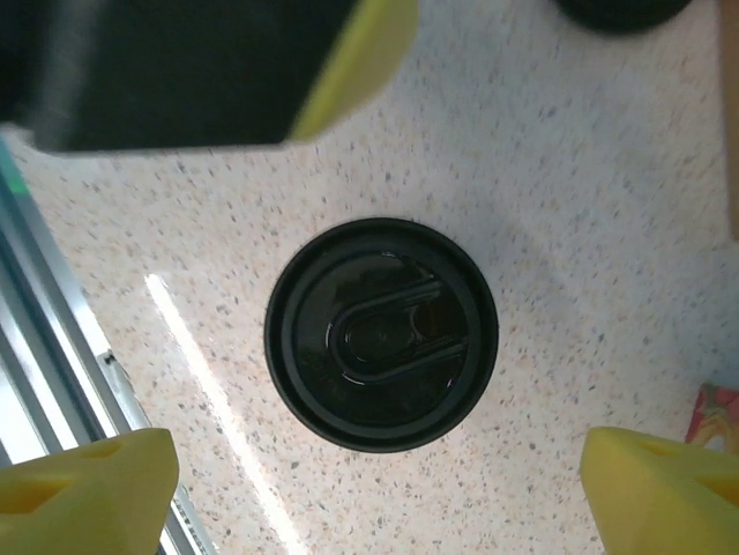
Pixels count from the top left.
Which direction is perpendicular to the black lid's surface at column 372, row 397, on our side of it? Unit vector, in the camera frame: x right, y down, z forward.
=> [-0.04, -0.03, -1.00]
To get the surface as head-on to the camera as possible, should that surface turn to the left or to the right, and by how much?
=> Turn it 2° right.
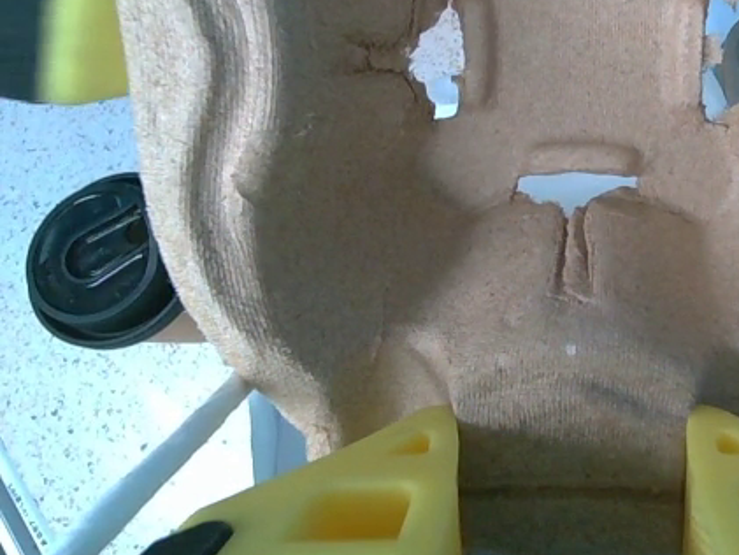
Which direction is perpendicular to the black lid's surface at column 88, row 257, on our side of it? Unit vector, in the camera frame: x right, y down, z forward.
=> [-0.36, -0.16, -0.92]
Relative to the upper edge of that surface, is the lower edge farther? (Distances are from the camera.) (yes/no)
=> No.
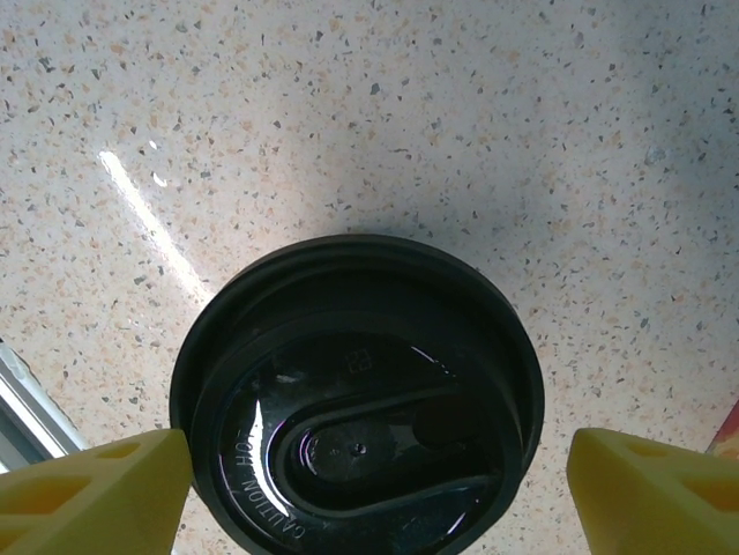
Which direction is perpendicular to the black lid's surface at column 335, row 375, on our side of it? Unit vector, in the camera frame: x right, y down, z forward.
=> [0.01, 0.30, -0.95]
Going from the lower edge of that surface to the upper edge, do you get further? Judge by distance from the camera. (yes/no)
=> No.
